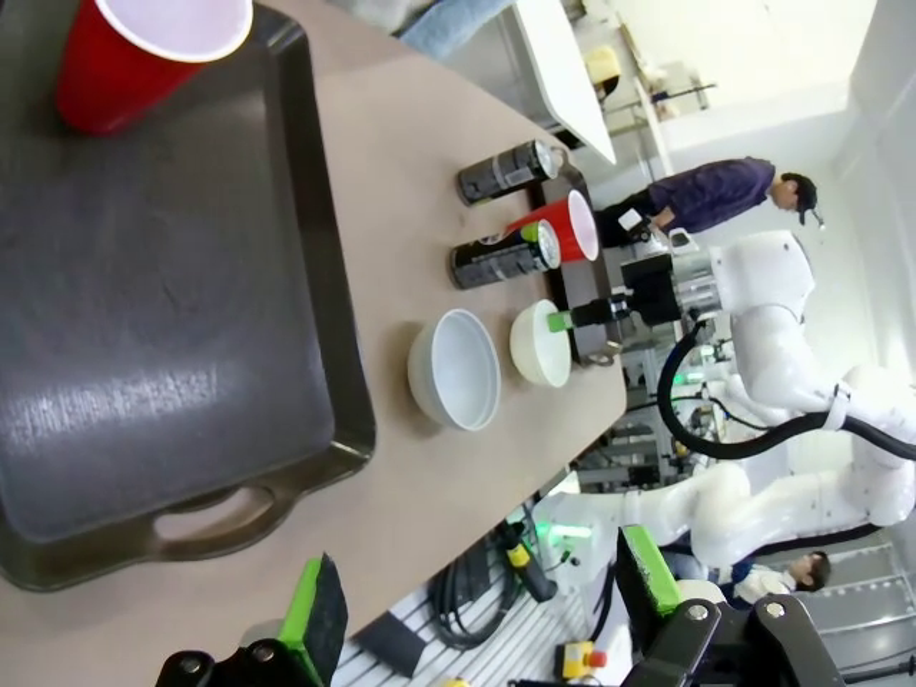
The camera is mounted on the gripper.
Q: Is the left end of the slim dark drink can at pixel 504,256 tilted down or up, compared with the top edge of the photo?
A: Down.
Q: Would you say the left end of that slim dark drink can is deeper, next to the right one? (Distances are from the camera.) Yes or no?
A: Yes.
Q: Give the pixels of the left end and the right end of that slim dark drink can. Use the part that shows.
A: 450,272 and 558,241
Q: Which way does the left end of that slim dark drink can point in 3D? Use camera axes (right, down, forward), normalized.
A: [-0.82, 0.17, 0.54]
